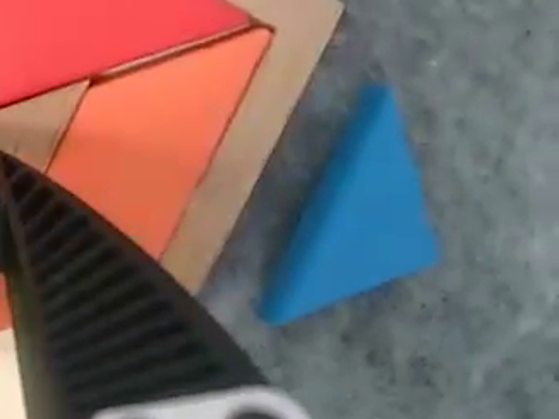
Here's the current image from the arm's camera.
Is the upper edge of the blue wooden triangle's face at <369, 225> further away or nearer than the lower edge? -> nearer
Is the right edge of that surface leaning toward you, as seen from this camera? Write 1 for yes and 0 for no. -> 0
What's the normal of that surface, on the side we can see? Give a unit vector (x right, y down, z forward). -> (0.40, 0.23, -0.89)
